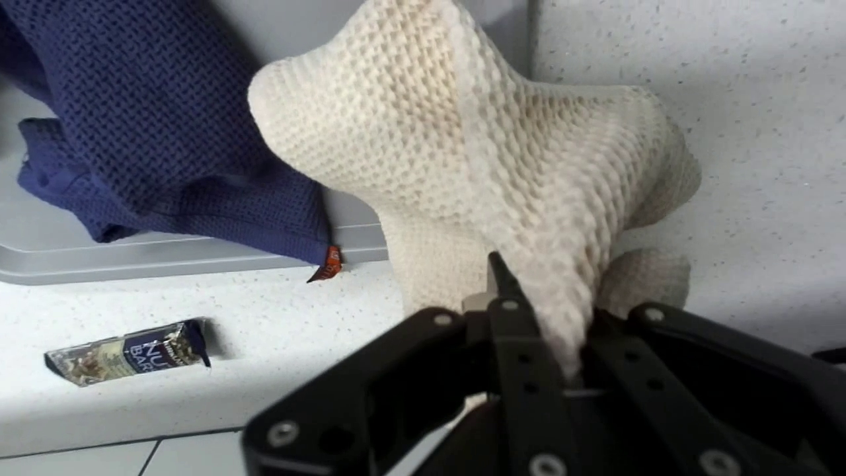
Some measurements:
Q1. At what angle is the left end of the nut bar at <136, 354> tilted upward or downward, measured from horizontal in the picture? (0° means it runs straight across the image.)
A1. down by 14°

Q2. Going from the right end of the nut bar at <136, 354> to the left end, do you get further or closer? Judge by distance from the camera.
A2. further

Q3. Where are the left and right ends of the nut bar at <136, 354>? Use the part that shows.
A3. <46, 376> and <213, 334>

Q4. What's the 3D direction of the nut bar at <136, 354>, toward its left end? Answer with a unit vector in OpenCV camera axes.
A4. x=-0.94, y=0.25, z=0.23

